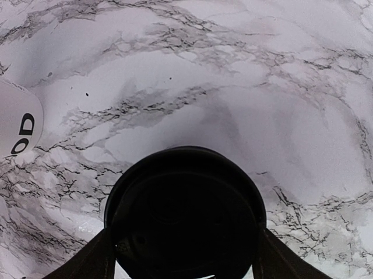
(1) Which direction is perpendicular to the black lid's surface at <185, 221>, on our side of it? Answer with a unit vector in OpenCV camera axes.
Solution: x=-0.05, y=-0.04, z=-1.00
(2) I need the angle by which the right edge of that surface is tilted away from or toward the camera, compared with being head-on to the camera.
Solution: 4° toward the camera
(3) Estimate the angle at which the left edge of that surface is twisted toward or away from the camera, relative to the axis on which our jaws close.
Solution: 4° away from the camera
